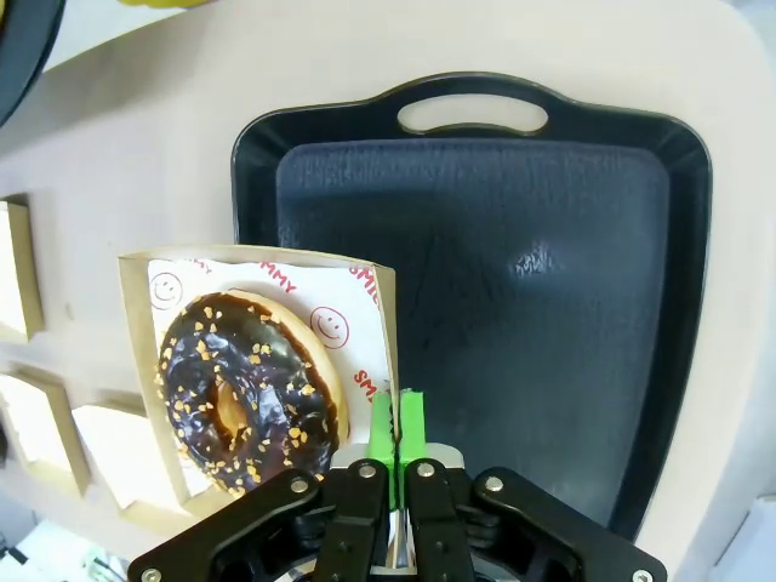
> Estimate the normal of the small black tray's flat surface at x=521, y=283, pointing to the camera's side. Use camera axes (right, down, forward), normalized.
(-0.18, 0.22, -0.96)
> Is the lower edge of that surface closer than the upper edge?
no
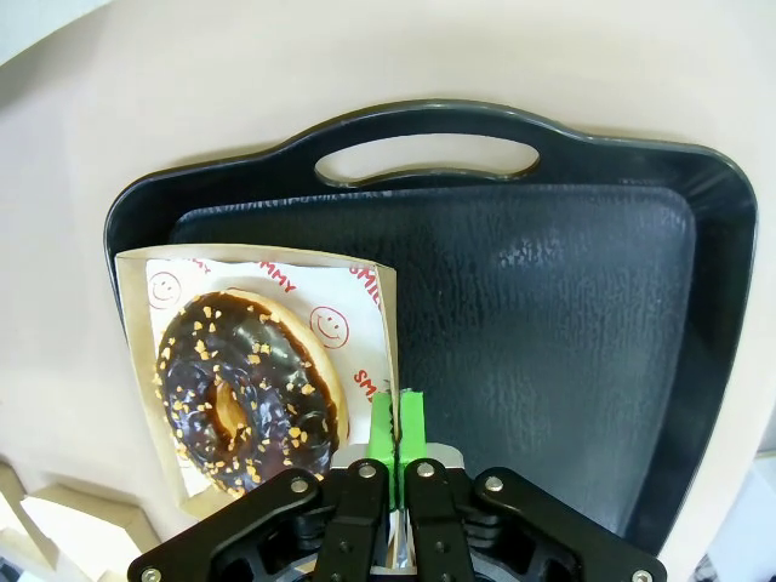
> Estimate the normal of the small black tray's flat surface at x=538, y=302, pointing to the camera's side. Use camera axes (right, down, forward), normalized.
(-0.09, 0.32, -0.94)
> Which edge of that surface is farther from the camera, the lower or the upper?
the lower edge
